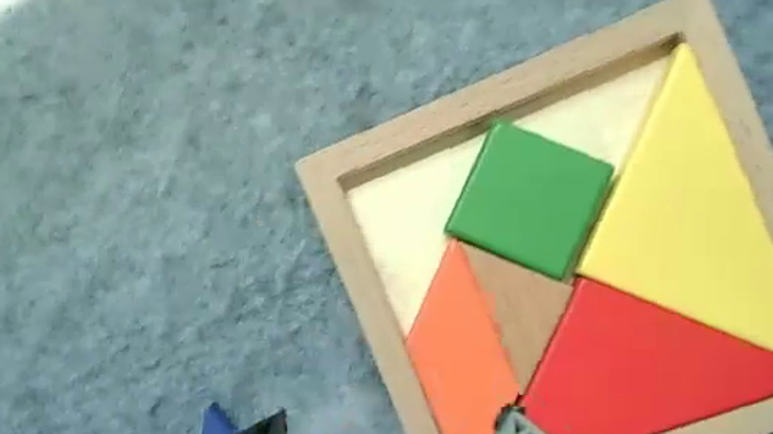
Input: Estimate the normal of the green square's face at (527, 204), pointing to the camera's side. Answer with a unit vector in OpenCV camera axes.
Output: x=-0.04, y=-0.12, z=-0.99
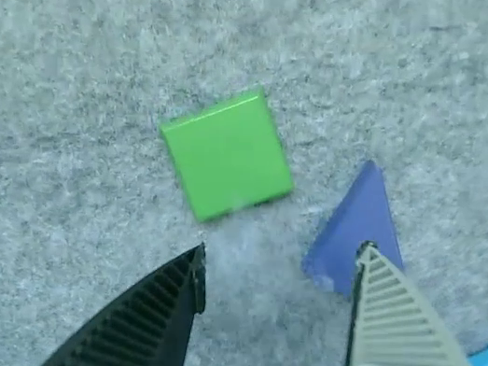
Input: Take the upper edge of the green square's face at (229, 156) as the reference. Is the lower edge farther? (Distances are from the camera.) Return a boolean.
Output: true
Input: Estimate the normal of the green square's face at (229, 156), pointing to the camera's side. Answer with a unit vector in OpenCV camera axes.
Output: x=0.03, y=0.30, z=-0.95
